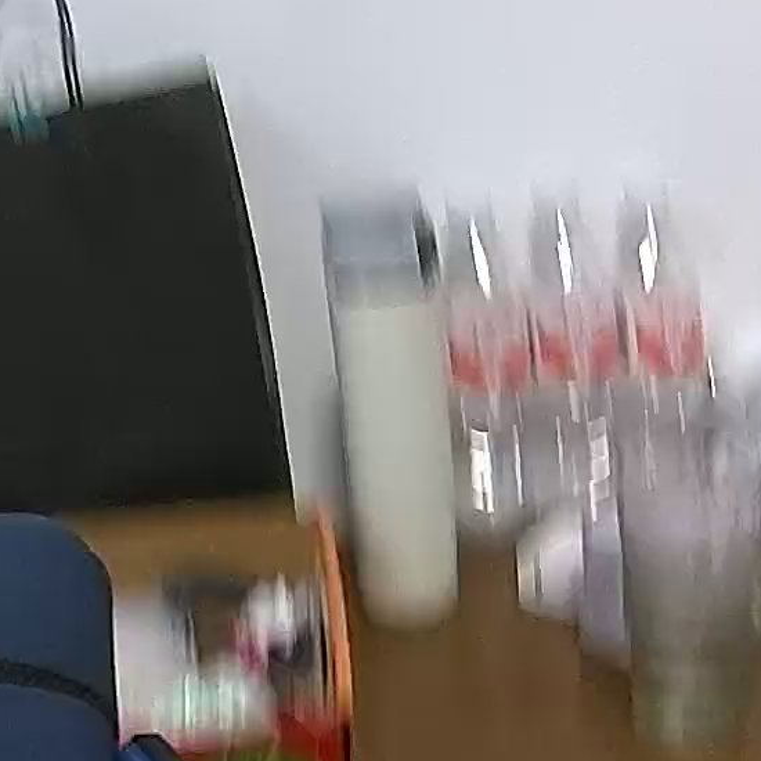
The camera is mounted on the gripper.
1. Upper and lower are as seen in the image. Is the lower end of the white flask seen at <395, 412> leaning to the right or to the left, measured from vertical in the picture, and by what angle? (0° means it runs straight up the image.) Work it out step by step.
Ends: lower <405, 628>; upper <370, 198>
Result: To the right by 5 degrees.
